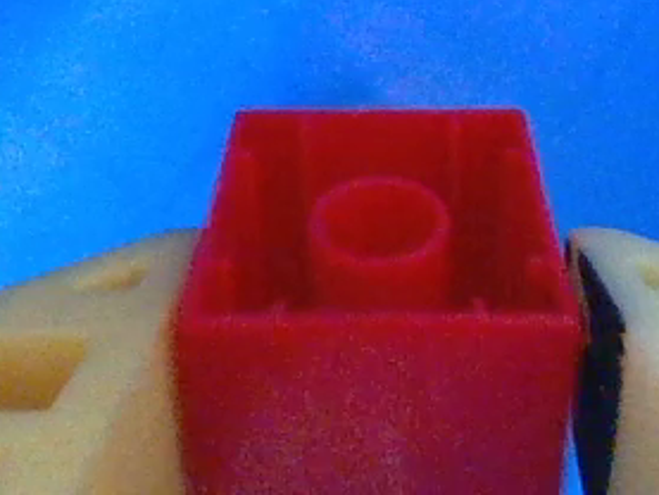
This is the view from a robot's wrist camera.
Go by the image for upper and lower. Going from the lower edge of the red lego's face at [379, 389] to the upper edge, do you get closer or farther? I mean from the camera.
closer
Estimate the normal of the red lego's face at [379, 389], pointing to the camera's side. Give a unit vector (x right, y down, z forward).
(-0.02, 0.64, -0.77)
